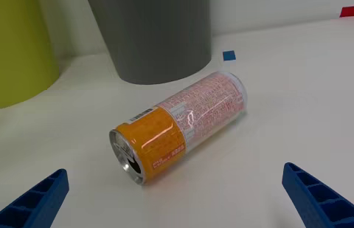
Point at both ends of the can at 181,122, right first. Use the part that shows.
240,80 and 121,164
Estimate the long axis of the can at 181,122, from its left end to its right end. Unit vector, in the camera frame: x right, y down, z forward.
(0.73, -0.50, 0.48)
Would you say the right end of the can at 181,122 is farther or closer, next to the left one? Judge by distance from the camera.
farther
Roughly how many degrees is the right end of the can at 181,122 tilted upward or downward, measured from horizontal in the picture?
up by 35 degrees
